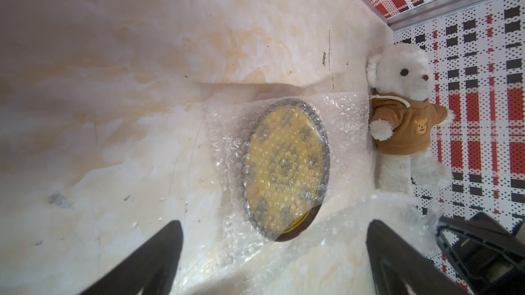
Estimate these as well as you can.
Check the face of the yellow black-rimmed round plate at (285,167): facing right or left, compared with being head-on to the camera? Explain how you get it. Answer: Normal (right, down, forward): (0.63, 0.04, -0.78)
Result: Right
